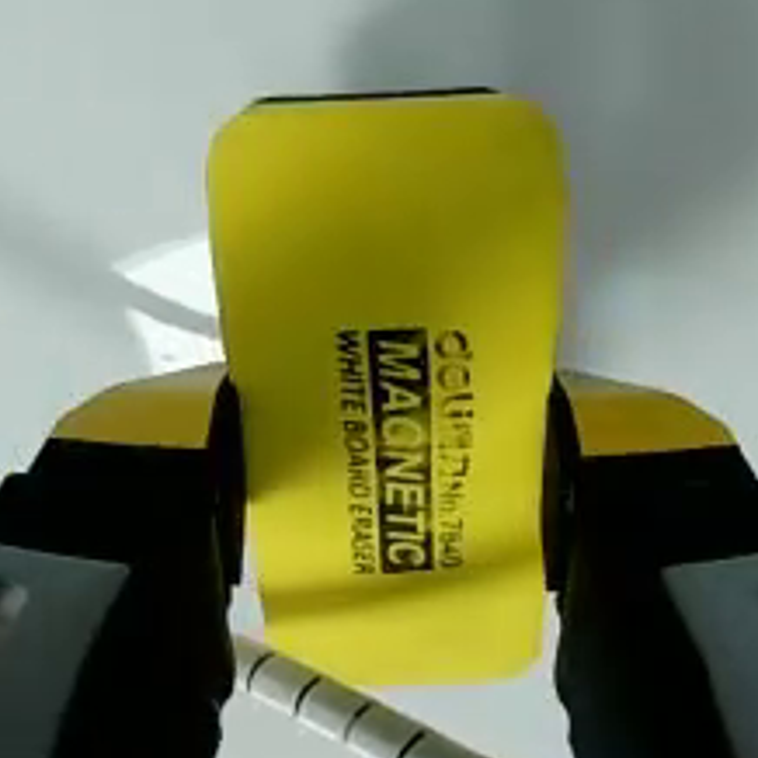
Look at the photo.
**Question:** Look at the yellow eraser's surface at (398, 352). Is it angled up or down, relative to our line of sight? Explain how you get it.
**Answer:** Normal (right, down, forward): [0.00, 0.37, -0.93]
Result: down

